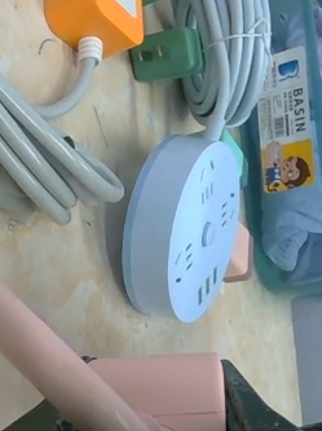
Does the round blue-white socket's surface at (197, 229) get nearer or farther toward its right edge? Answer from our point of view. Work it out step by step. Normal (right, down, forward): (0.89, 0.15, -0.43)
Result: farther
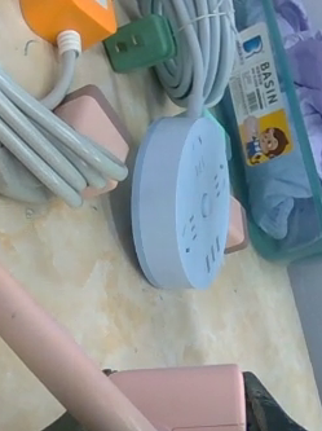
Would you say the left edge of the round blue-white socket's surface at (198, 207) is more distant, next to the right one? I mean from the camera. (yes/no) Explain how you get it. Normal (right, down, forward): (0.92, 0.02, -0.38)
Result: no
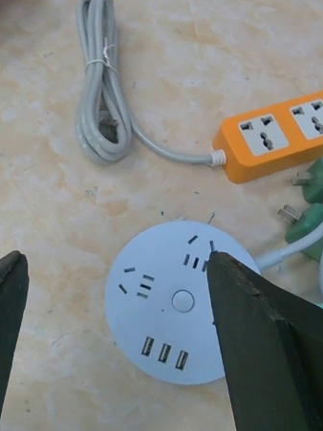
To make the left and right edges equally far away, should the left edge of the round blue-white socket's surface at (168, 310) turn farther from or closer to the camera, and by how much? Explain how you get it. Normal (right, down, forward): (-0.11, -0.13, -0.99)
Result: turn it closer to the camera by 6°
